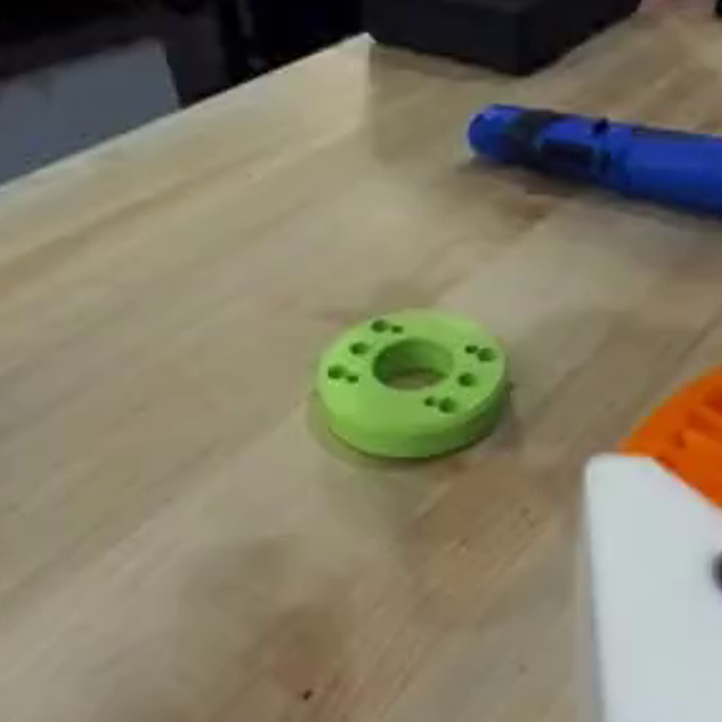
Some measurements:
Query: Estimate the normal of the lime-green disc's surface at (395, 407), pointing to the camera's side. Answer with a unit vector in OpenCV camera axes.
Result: x=-0.12, y=-0.77, z=-0.62
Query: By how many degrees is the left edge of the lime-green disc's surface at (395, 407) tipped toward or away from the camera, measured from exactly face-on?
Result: 9° away
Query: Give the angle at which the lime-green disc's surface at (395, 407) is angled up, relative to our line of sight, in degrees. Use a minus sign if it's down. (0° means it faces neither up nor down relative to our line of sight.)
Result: 48
